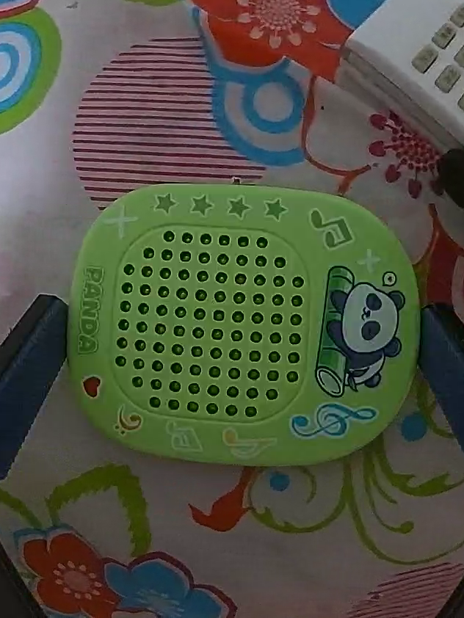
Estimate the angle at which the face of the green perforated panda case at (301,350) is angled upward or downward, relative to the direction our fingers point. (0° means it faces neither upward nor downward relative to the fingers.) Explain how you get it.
Normal (right, down, forward): x=-0.03, y=-0.02, z=-1.00
Fingers: x=0.00, y=-0.53, z=0.85
Result: Up by 34 degrees.

